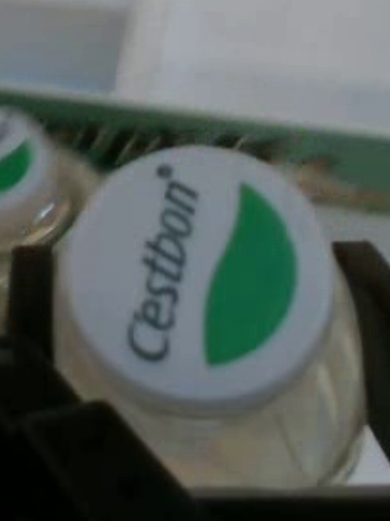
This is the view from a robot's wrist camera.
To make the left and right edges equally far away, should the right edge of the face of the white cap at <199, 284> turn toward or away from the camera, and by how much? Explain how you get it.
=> Normal (right, down, forward): x=0.00, y=-0.51, z=-0.86
Result: 0 degrees
